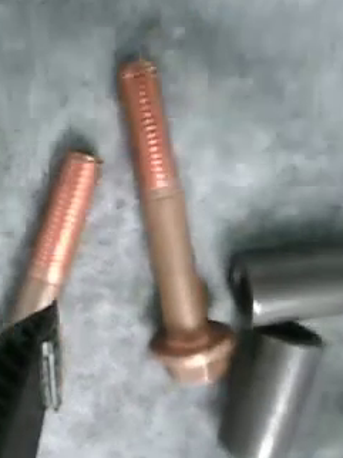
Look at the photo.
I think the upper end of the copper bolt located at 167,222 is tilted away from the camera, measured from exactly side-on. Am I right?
no
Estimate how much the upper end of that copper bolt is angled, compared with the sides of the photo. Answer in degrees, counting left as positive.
12
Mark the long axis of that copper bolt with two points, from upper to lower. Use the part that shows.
132,61 and 202,383
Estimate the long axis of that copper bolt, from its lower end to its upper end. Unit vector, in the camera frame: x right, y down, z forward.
x=-0.20, y=-0.93, z=-0.31
